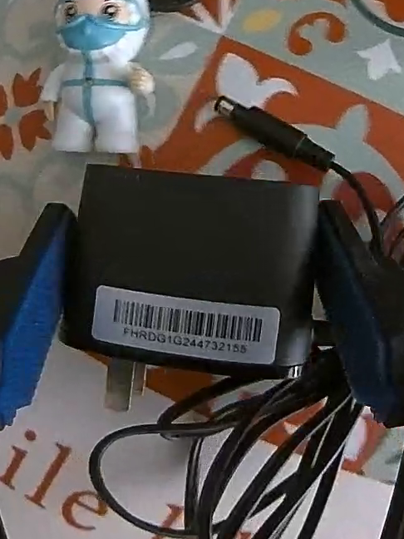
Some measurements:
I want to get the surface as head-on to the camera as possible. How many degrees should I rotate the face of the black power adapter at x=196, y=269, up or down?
Turn it down by 2 degrees.
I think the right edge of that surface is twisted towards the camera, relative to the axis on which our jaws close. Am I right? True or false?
True.
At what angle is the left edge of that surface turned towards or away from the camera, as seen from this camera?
Away by 8 degrees.
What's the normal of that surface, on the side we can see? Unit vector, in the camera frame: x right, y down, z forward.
[-0.13, -0.03, -0.99]
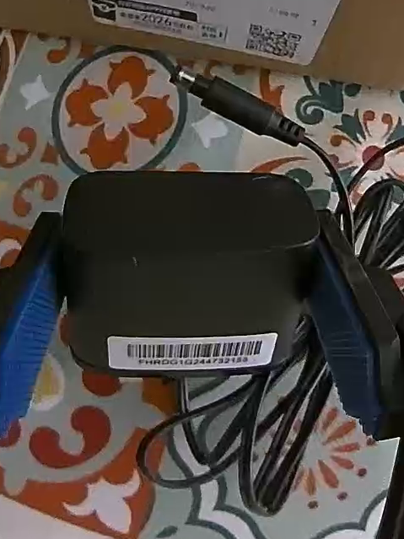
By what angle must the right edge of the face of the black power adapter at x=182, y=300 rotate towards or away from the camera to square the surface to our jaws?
0 degrees.
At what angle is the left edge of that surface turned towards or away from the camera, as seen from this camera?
0 degrees.
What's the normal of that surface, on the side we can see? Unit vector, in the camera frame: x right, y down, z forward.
[0.04, 0.49, -0.87]
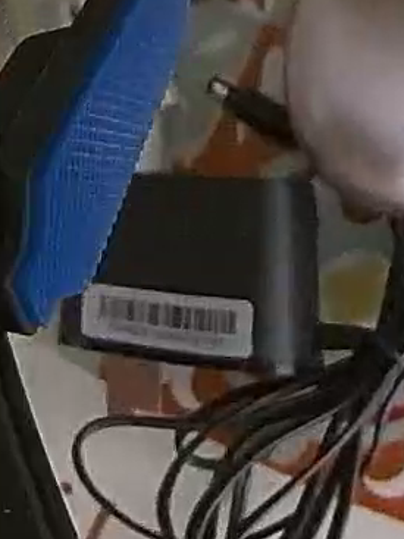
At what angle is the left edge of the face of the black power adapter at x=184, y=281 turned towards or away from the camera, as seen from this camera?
Away by 25 degrees.
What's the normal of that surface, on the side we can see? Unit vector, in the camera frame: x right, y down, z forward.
[-0.40, -0.06, -0.92]
